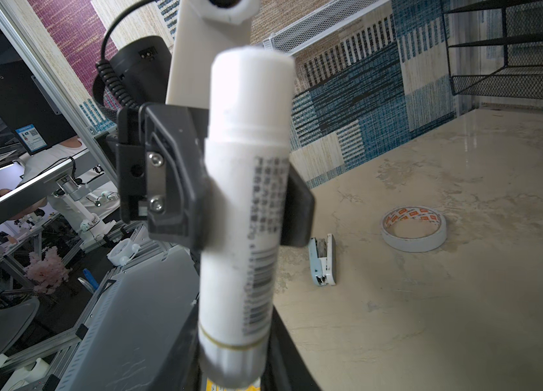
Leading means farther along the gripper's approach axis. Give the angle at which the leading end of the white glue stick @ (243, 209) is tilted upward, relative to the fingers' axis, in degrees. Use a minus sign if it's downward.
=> 72
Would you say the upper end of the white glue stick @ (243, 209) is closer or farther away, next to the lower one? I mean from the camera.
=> Closer
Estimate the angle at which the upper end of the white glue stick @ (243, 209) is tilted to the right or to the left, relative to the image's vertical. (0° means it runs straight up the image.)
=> To the right by 4°
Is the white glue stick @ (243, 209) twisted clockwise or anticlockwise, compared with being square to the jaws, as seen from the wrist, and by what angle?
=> Clockwise by 4°
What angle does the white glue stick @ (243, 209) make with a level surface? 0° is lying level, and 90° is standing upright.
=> 57°
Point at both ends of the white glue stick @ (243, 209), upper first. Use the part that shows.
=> (253, 47) and (232, 388)
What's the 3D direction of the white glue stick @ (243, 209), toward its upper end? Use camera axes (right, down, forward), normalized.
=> x=0.08, y=-0.98, z=-0.16
